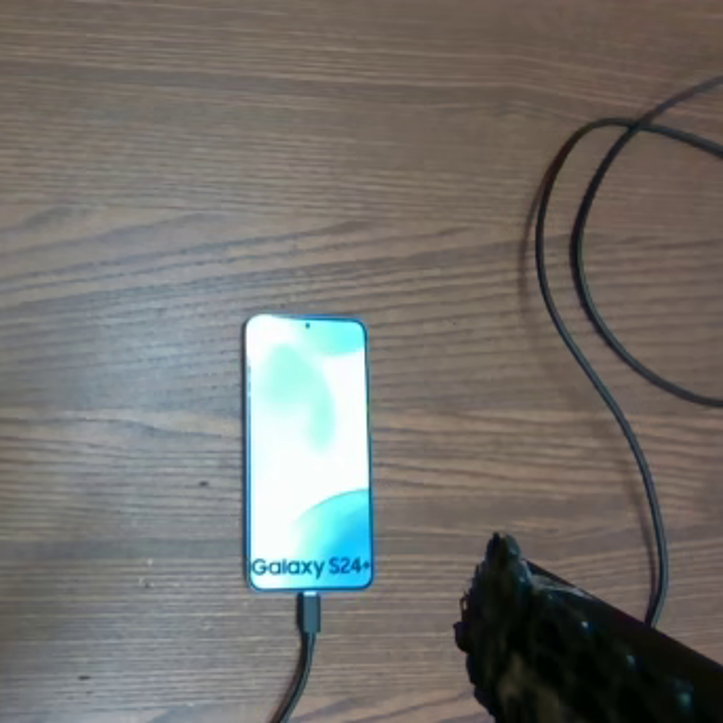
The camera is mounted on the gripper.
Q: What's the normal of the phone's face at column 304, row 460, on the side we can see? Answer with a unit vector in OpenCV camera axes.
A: (0.40, -0.12, -0.91)
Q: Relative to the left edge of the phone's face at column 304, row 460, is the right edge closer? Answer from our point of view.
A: No
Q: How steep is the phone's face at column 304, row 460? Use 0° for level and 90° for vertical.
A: 1°
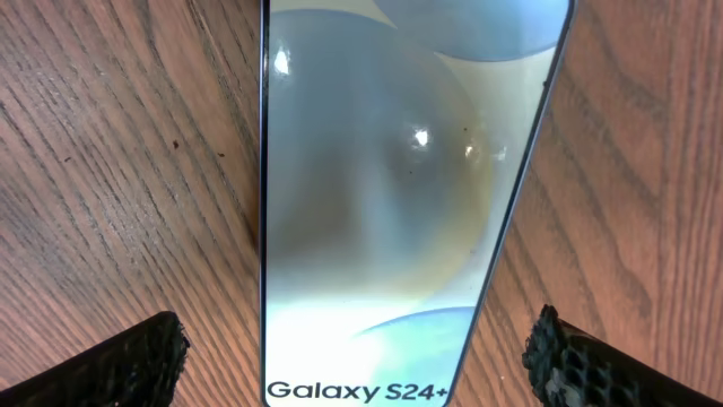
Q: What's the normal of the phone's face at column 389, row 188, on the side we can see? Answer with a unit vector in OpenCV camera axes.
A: (0.06, 0.42, -0.91)
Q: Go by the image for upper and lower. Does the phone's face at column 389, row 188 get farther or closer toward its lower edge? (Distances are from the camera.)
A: Farther
